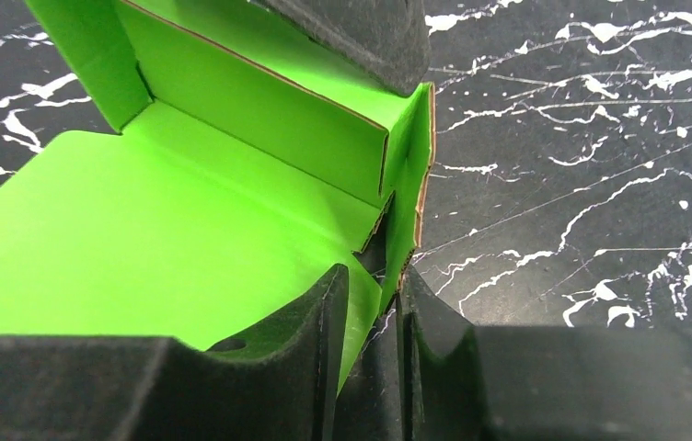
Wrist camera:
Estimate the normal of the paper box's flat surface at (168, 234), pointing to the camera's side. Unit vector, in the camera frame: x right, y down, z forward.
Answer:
[0.03, -0.38, -0.92]
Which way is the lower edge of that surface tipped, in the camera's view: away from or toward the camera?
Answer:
Toward.
